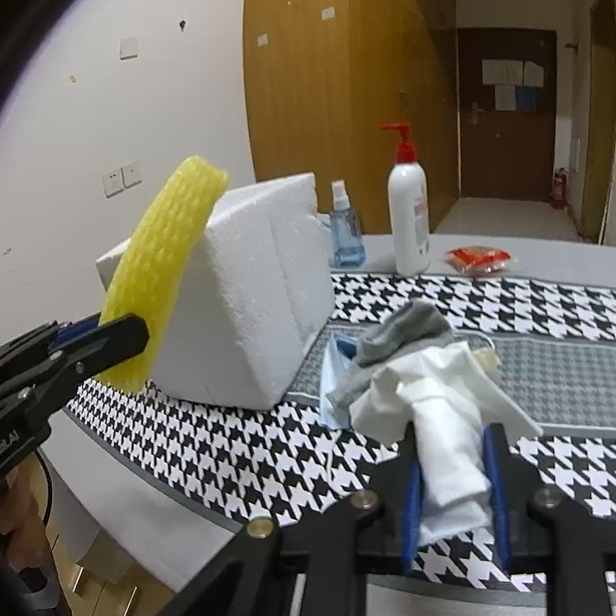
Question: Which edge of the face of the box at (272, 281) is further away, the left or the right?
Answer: Right

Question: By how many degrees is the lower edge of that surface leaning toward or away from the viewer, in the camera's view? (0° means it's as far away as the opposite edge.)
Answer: 4 deg toward

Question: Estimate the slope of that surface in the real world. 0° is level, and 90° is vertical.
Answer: 90 deg

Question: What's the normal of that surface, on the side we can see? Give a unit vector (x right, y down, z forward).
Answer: (0.89, -0.01, -0.46)

